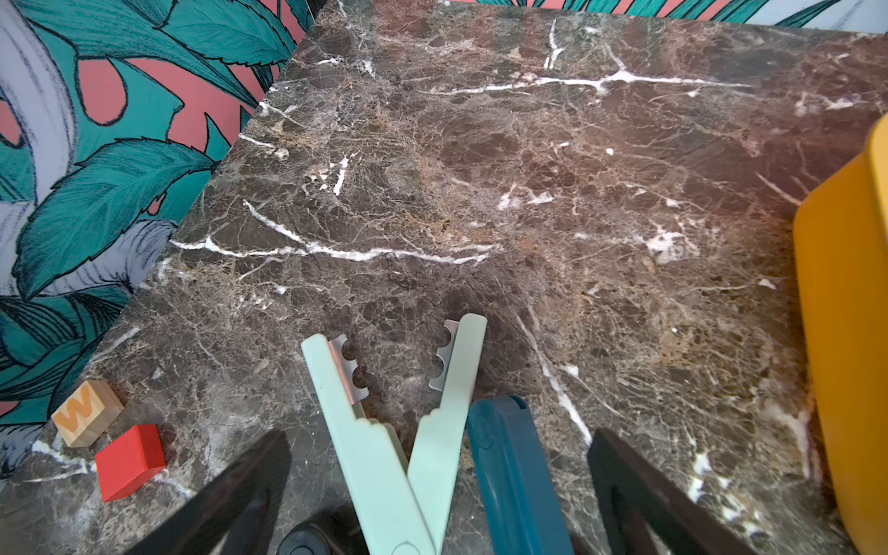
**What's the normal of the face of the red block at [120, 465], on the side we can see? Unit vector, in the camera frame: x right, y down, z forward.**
[-0.08, -0.35, -0.93]

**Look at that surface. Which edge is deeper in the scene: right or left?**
The left edge

